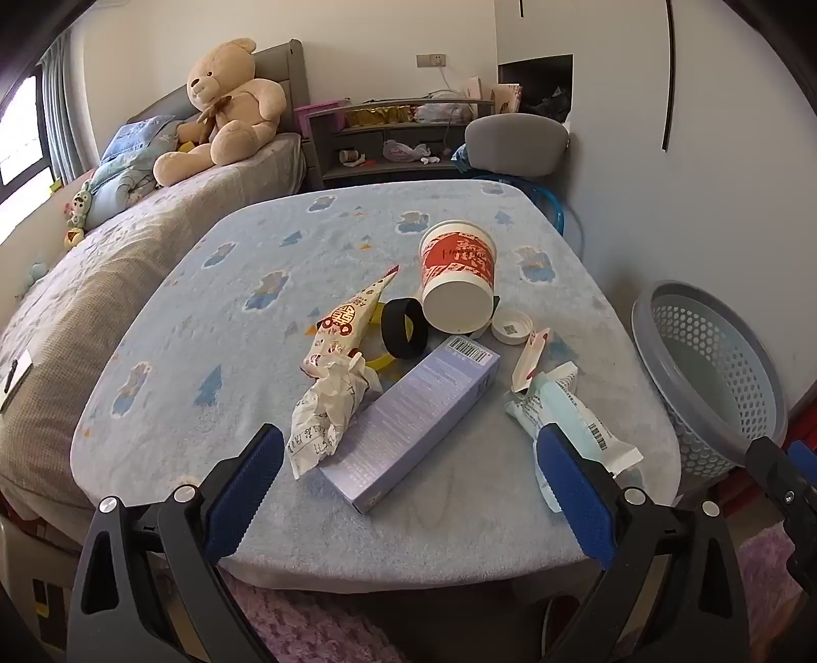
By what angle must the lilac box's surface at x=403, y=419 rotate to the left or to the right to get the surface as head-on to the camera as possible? Turn it to the right by 5°
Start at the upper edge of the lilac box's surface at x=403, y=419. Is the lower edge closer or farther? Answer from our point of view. Closer
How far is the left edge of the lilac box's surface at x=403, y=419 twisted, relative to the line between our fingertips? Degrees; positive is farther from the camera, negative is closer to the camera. 4
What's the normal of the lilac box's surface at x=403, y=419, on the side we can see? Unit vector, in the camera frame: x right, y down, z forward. [-0.07, -0.72, -0.69]
